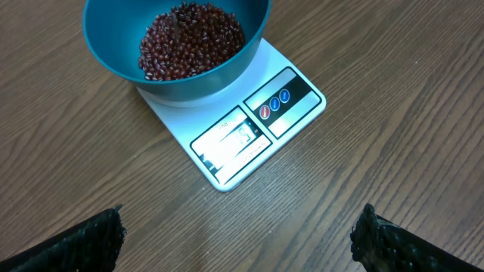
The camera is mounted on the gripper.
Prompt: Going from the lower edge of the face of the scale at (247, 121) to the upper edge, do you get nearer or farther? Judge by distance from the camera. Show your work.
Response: Normal (right, down, forward): [-0.02, -0.27, -0.96]
Result: Farther

